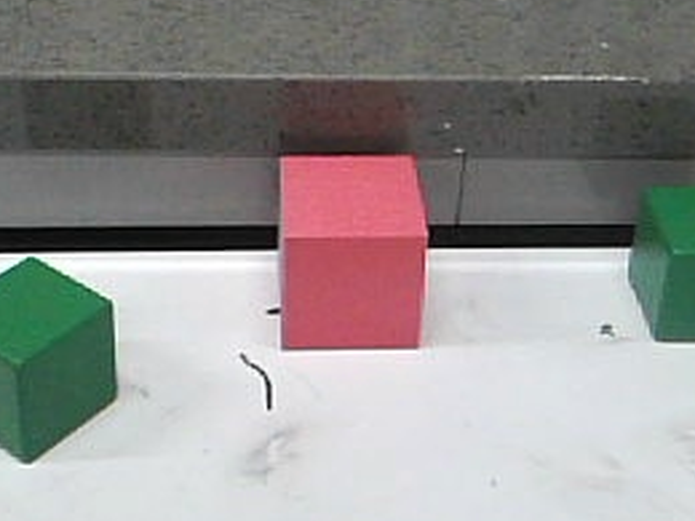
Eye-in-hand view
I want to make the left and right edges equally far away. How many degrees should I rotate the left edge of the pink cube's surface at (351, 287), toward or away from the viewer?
Turn it 5° away from the viewer.
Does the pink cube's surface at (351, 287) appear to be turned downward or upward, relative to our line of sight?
Downward.
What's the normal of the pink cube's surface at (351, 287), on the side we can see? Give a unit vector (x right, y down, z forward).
[0.07, 0.62, -0.78]
